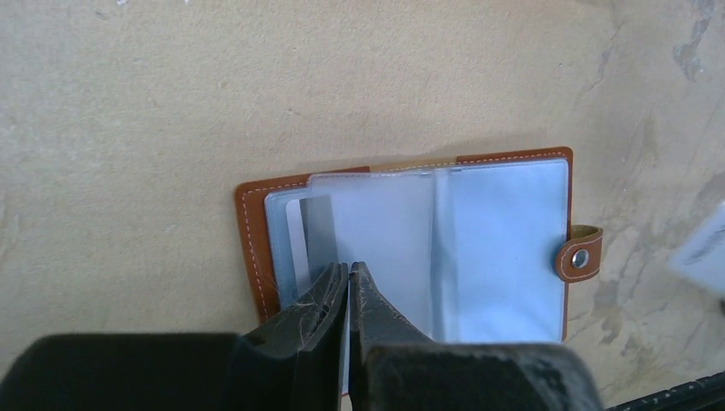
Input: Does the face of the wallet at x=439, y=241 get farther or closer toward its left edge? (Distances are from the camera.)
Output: closer
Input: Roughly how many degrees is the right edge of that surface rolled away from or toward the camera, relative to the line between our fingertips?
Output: 19° away
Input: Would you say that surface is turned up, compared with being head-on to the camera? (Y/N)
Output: N
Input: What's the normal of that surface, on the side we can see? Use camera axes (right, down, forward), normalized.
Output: x=0.31, y=0.18, z=-0.93
